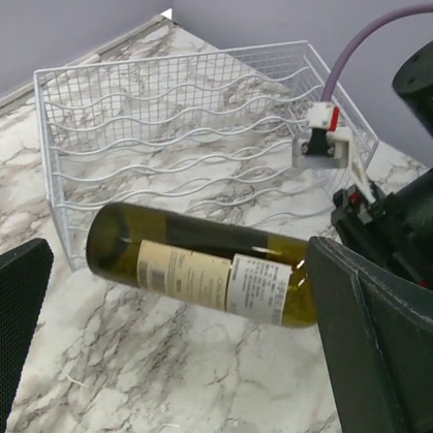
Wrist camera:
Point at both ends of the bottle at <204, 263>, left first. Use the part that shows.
<88, 232> and <322, 294>
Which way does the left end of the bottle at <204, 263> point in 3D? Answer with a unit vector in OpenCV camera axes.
x=-0.95, y=-0.22, z=0.23
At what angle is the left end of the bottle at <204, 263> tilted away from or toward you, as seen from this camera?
14° away from me
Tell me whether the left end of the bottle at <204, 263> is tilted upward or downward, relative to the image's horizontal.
upward
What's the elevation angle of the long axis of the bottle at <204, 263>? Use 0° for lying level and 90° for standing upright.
9°
